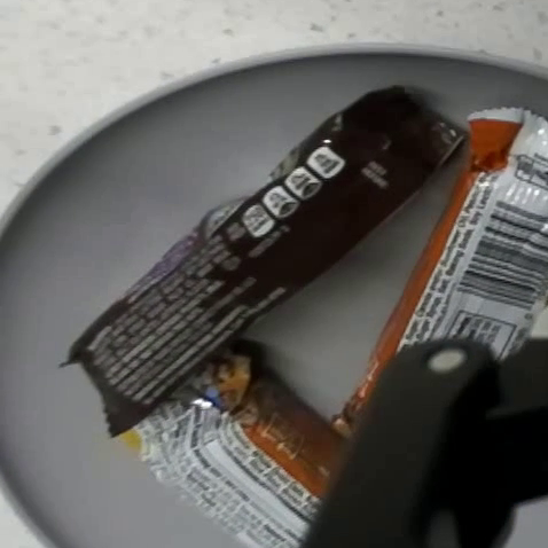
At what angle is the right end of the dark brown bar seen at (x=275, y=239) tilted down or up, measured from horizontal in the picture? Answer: Up by 39 degrees
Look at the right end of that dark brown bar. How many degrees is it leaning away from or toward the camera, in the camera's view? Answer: Toward the camera by 33 degrees
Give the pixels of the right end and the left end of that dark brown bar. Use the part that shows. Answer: (x=438, y=106) and (x=74, y=403)
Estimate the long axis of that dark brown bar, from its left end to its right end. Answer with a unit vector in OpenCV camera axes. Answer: x=0.62, y=-0.56, z=-0.54
